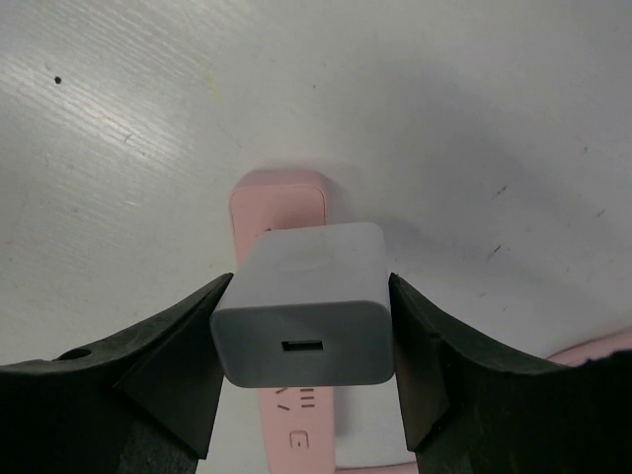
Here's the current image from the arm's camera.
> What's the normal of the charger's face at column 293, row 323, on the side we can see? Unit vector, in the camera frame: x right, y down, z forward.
[-0.07, 0.41, -0.91]
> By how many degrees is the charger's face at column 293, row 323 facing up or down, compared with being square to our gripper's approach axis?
26 degrees up
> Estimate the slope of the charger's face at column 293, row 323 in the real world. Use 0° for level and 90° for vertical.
7 degrees
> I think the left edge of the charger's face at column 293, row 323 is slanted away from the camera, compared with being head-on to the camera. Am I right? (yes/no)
yes
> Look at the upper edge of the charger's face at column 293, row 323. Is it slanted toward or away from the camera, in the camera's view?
toward
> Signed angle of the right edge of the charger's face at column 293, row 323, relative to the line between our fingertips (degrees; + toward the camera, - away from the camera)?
2
